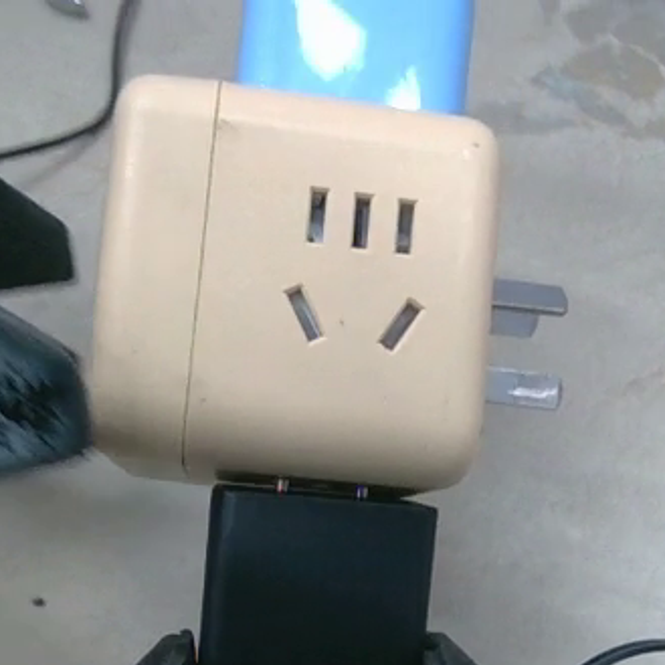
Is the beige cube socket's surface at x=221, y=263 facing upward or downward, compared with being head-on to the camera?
Up
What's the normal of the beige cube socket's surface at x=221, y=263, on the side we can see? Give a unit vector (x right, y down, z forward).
x=0.11, y=-0.20, z=-0.97
